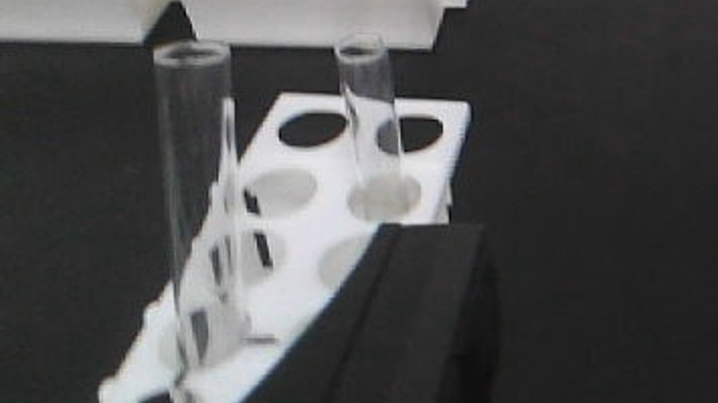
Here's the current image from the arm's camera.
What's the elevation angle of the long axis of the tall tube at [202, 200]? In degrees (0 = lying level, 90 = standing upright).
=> 72°.
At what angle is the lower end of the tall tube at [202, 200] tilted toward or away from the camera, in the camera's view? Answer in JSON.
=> {"direction": "away", "degrees": 25}
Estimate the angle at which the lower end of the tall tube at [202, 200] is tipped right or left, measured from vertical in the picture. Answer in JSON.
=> {"direction": "right", "degrees": 5}
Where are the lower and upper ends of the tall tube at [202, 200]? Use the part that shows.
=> [216, 365] and [189, 42]
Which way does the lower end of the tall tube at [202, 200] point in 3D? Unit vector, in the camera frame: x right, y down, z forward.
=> (0.06, 0.90, 0.42)
